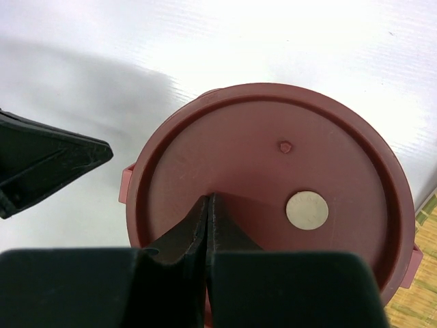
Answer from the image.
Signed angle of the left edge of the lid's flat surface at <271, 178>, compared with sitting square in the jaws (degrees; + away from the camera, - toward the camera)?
13
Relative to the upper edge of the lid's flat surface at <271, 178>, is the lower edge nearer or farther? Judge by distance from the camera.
farther
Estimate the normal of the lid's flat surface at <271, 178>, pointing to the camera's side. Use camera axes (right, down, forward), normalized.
(-0.24, 0.15, -0.96)
